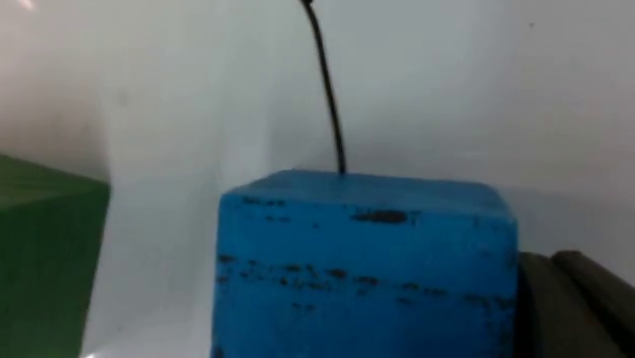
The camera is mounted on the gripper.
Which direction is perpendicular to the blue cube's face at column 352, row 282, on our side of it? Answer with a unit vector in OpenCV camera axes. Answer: (-0.19, 0.02, -0.98)
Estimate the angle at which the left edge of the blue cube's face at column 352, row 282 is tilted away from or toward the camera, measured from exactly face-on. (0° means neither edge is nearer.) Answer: away from the camera by 8 deg
